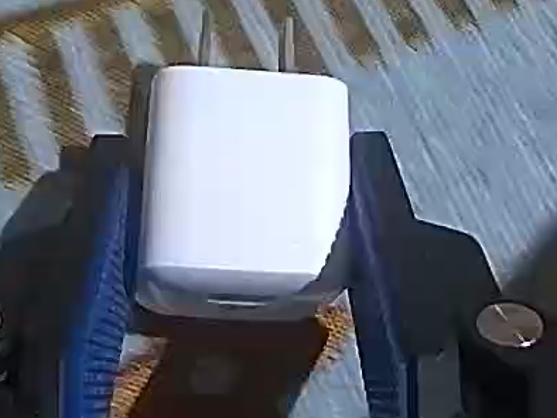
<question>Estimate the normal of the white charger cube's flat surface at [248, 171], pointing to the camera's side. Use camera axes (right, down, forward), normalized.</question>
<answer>(0.12, -0.23, -0.97)</answer>
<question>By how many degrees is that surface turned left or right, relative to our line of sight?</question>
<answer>5 degrees right.</answer>
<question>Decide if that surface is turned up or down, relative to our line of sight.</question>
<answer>Up.</answer>
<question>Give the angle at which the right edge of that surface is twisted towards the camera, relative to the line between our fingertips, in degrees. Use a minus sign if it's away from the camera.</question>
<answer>-3</answer>
